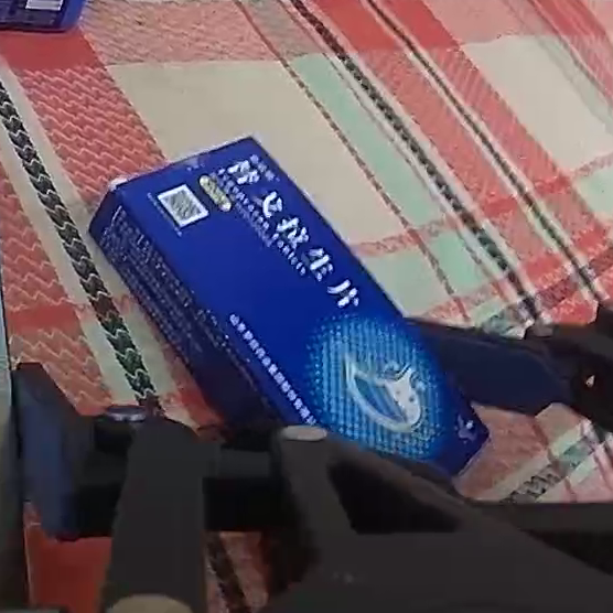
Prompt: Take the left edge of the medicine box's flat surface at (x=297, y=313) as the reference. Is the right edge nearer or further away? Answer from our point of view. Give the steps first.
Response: Normal (right, down, forward): x=0.50, y=-0.54, z=-0.68
Result: further away

